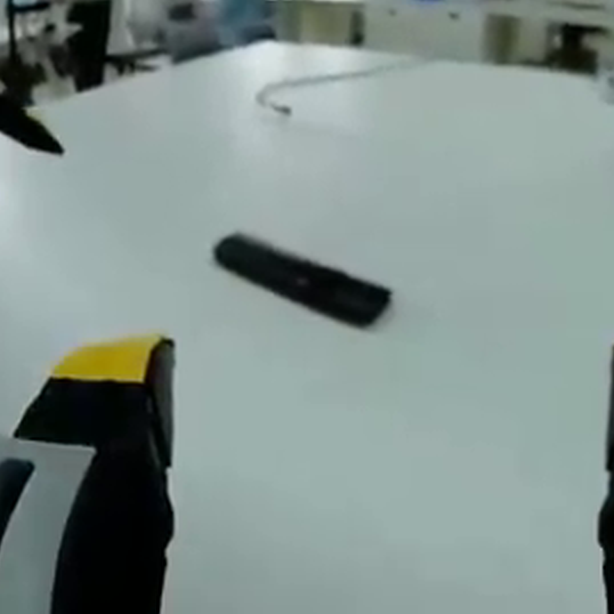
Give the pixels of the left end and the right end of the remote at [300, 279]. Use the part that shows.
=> [217, 241] and [386, 314]
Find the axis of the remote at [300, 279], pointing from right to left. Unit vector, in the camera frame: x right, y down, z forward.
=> x=-0.79, y=-0.36, z=0.49
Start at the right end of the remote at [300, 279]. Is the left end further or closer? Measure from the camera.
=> Further
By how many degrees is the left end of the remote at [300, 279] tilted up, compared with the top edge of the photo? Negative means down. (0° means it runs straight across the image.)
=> 23
